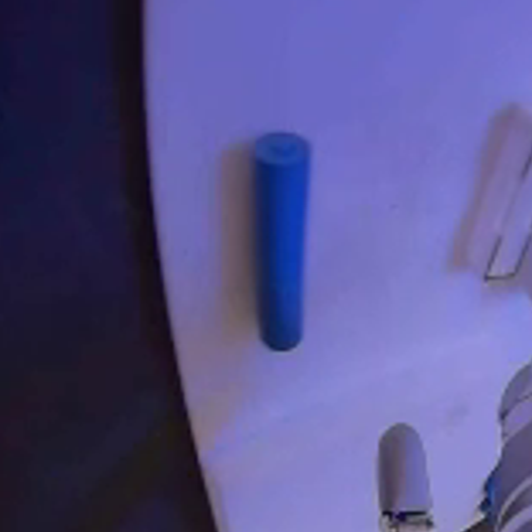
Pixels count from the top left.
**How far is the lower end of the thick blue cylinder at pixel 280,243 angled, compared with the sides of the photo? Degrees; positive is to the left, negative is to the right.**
0

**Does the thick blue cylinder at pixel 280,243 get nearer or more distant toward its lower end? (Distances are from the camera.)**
More distant.

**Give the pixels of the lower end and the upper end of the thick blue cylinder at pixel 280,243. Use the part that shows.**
282,350 and 283,134

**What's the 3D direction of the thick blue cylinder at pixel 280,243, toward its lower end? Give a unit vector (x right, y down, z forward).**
x=0.04, y=0.81, z=0.59

